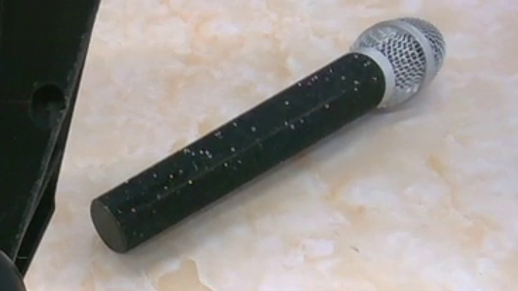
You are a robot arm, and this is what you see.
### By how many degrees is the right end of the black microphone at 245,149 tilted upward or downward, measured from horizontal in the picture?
upward by 30°

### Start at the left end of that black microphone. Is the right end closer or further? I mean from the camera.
further

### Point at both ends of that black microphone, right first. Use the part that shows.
442,36 and 98,232

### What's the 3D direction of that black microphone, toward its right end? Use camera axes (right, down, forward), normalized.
[0.73, -0.41, 0.55]

